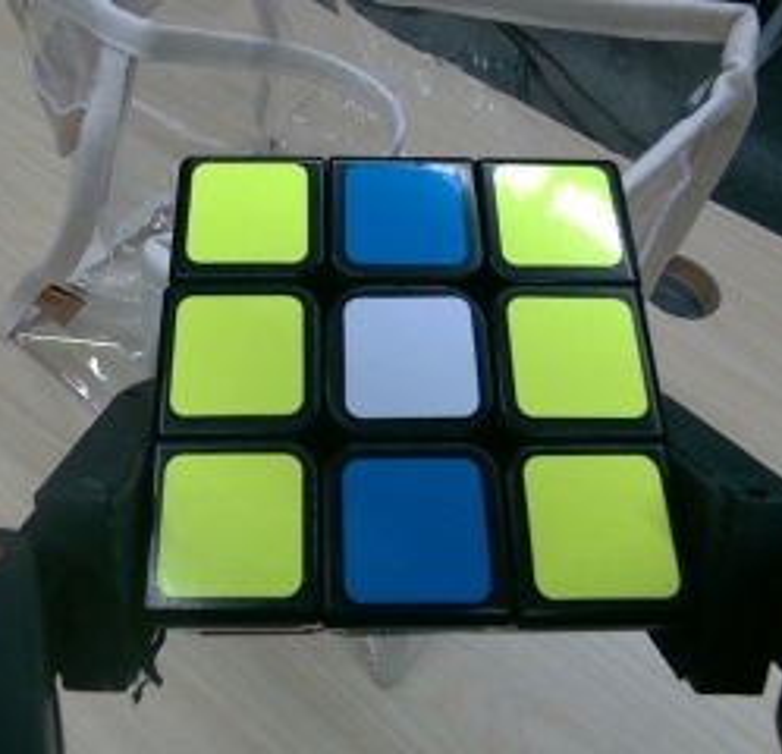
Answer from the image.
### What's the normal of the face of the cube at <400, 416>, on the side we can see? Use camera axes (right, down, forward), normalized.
(0.08, -0.38, -0.92)

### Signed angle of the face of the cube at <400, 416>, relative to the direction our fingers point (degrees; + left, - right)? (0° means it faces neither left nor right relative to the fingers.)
1

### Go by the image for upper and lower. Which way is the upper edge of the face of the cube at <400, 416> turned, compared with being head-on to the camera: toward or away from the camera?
Away from the camera.

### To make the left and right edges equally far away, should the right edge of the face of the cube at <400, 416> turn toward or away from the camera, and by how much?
Turn it 6 deg toward the camera.

